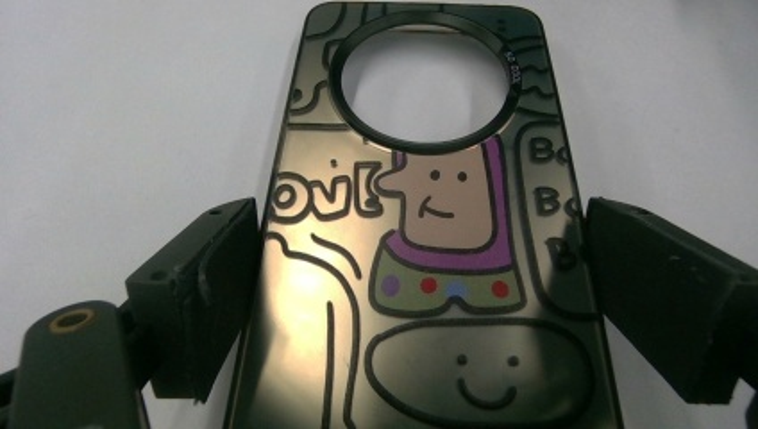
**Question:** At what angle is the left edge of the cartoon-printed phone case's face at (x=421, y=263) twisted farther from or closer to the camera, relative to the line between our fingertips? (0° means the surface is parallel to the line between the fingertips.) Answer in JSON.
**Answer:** {"direction": "farther", "degrees": 1}

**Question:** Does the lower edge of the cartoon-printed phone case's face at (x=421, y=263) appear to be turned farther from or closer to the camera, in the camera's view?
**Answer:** Closer.

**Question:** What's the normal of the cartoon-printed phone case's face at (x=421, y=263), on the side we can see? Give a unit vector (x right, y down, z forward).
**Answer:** x=-0.02, y=-0.44, z=-0.90

